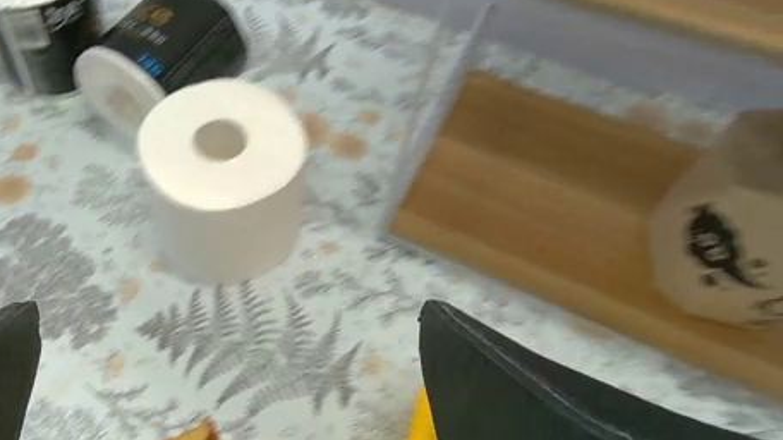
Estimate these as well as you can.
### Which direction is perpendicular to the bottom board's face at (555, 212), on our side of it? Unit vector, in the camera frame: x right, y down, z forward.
[0.16, -0.56, -0.82]

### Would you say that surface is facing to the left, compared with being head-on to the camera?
No

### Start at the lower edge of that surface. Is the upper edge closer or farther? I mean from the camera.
Farther

